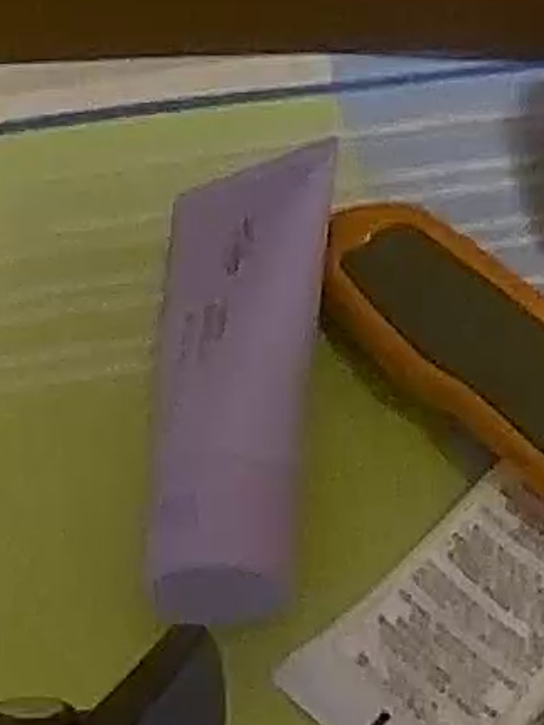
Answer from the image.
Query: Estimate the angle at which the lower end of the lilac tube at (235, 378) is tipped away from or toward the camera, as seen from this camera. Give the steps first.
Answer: Ends: lower (208, 624); upper (267, 132)
Axis, upper to lower (right, down, forward): (-0.08, 0.79, -0.60)
Result: 38° toward the camera
